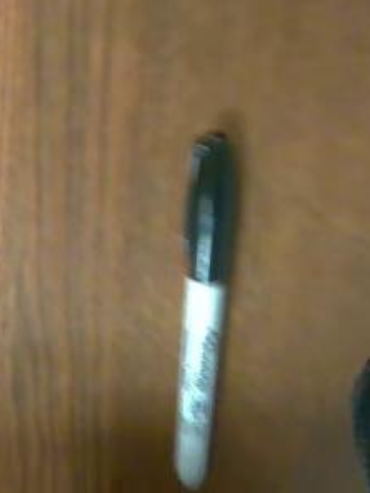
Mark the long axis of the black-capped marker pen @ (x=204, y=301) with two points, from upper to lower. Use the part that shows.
(x=216, y=133) and (x=191, y=487)

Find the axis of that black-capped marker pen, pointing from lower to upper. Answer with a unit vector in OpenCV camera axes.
x=0.06, y=-0.94, z=-0.32

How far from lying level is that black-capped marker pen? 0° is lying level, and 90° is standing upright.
0°

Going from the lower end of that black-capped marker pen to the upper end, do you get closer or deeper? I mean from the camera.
Closer

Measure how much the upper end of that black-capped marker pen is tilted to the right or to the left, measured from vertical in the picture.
To the right by 4°

